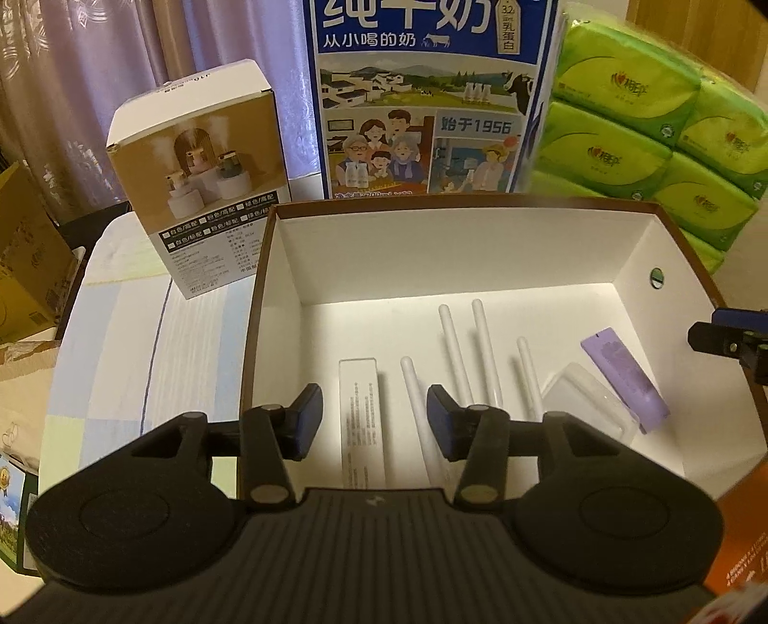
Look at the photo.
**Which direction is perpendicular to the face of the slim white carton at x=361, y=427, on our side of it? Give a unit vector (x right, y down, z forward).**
(-0.03, -0.56, -0.83)

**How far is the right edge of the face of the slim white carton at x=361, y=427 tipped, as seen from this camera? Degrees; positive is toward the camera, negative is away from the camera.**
5

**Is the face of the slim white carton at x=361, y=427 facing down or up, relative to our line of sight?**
Up.

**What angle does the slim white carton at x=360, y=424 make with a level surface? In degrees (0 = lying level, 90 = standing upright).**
2 degrees.

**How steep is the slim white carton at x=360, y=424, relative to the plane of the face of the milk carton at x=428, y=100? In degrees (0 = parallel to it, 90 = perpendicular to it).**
87 degrees.

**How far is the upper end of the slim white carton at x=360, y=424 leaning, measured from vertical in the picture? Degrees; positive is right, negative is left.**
-5

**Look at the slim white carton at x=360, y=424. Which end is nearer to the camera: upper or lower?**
The lower end.

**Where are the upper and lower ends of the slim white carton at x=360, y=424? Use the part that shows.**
x=355, y=358 and x=366, y=489

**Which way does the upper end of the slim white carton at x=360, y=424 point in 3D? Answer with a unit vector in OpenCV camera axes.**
(-0.10, -0.82, 0.56)

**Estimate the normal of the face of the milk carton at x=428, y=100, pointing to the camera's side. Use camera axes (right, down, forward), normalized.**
(0.06, 0.82, -0.57)

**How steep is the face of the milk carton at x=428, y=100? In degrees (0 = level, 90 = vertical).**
88 degrees.

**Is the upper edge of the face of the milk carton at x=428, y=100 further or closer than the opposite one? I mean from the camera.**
Closer.

